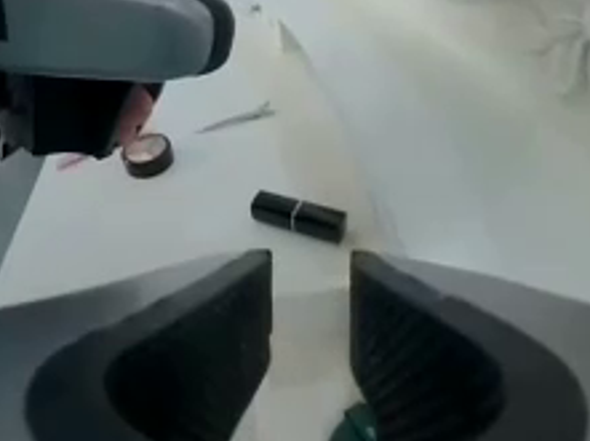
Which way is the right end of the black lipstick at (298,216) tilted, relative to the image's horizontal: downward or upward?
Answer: downward
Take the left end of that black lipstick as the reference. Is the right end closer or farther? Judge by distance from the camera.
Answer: closer
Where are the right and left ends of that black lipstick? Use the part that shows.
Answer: (345,229) and (251,202)
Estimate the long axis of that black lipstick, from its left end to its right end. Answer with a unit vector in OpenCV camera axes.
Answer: (0.92, 0.27, -0.28)
